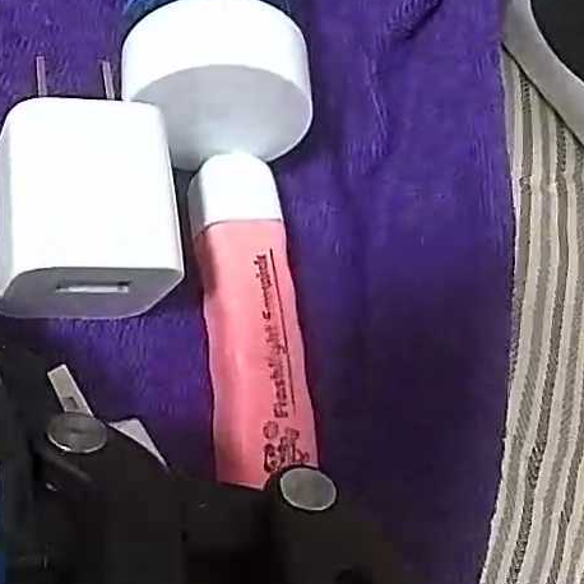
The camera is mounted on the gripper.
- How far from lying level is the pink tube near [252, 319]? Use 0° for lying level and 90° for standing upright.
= 0 degrees
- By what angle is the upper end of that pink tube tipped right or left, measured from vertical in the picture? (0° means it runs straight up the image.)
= 7 degrees left
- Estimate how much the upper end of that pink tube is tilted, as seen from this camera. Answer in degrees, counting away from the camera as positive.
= 14
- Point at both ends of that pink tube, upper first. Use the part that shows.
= [225, 154] and [266, 485]
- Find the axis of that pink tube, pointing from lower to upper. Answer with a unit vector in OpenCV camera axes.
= x=-0.19, y=-0.95, z=0.26
